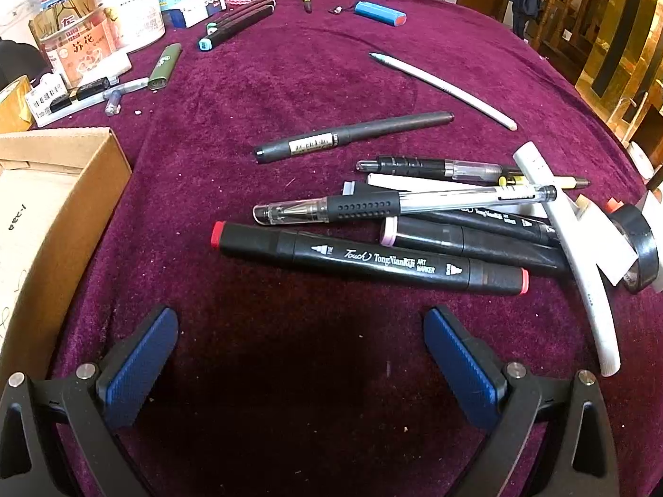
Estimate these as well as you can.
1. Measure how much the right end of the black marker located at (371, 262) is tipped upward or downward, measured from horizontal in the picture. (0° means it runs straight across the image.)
downward by 9°
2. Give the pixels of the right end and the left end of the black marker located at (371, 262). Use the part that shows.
(528, 283) and (212, 234)
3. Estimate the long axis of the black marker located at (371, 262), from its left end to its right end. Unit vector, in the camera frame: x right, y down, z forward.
x=0.99, y=0.16, z=0.01
